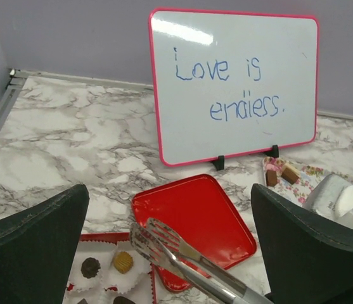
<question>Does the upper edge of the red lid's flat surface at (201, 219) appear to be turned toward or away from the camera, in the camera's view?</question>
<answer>Away.</answer>
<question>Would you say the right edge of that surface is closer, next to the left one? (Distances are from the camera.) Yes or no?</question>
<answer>No.</answer>
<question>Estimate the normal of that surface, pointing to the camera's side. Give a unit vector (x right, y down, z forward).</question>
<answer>[0.20, -0.64, -0.74]</answer>
